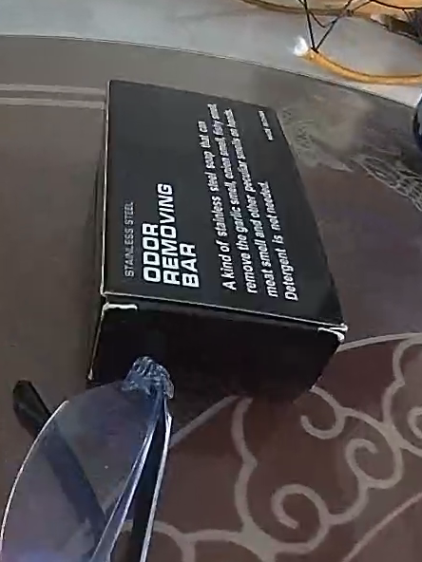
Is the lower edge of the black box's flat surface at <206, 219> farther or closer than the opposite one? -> closer
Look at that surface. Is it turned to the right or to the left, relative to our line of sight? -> to the right
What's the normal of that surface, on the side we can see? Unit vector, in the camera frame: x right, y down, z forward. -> [0.28, -0.67, -0.69]
